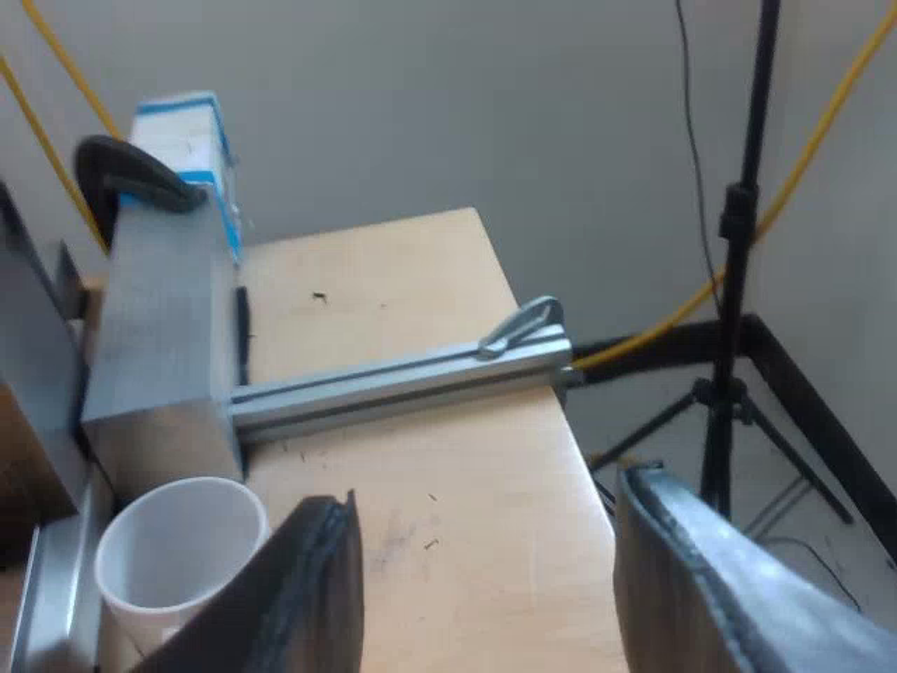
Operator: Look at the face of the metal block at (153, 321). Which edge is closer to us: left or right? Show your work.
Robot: Normal (right, down, forward): x=-0.08, y=-0.79, z=-0.61
Result: right
